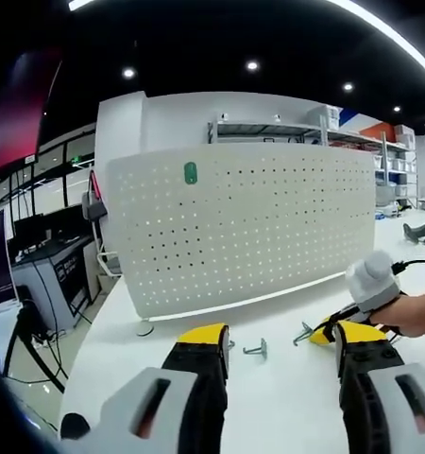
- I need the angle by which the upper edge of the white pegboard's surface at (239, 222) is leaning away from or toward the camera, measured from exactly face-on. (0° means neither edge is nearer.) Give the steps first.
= Normal (right, down, forward): (0.09, 0.18, -0.98)
Result: 9° toward
